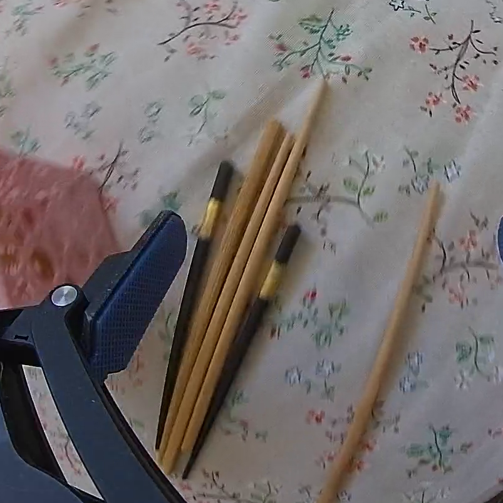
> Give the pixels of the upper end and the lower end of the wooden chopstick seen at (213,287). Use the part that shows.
(278,121) and (159,451)
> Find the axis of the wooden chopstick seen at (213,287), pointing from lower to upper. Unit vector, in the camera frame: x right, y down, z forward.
[0.36, -0.91, -0.20]
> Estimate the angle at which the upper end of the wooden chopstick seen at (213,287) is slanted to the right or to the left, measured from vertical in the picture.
20 degrees right
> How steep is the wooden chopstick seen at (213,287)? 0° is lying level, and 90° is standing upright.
1 degree
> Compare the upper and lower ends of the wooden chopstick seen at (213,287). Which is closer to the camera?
upper
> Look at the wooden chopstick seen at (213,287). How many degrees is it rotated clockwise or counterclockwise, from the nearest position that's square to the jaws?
23 degrees CW
